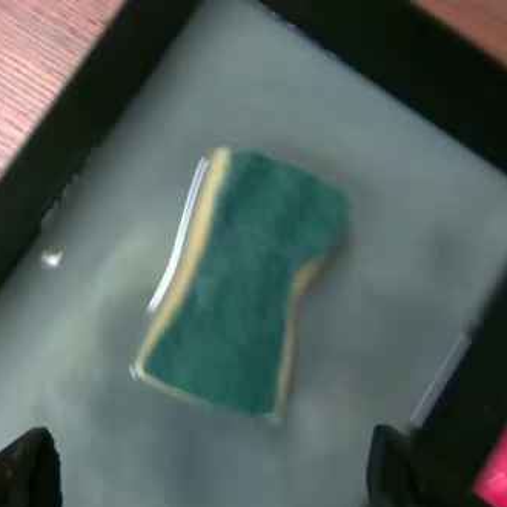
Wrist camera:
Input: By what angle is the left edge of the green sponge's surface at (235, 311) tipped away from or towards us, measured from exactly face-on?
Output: towards by 5°
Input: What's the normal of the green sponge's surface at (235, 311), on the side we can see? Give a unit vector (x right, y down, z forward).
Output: (0.13, -0.11, -0.99)
